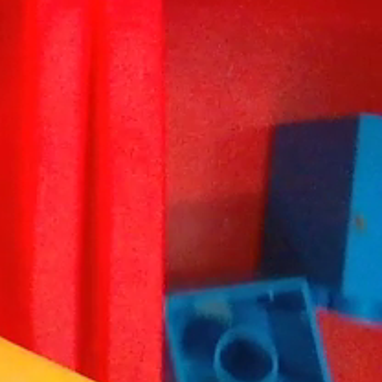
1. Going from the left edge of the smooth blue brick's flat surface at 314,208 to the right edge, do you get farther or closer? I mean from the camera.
closer
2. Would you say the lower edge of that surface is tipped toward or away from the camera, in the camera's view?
toward the camera
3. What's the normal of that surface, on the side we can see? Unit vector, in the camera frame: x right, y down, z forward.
[-0.90, -0.14, -0.42]
